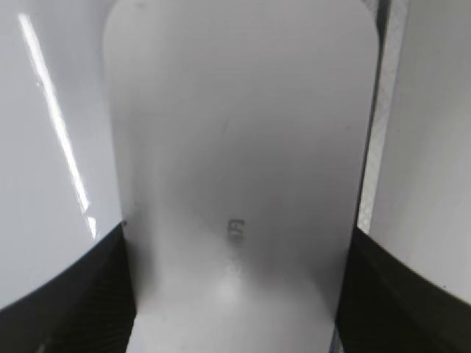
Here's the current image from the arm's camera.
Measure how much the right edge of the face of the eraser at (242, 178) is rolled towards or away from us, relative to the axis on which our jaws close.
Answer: Towards us by 4°
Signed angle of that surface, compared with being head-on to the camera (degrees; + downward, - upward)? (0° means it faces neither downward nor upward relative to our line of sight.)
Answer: 24
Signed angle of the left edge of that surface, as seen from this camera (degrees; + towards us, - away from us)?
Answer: -2
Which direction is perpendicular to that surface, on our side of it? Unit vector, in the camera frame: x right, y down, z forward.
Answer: x=-0.05, y=0.40, z=-0.92
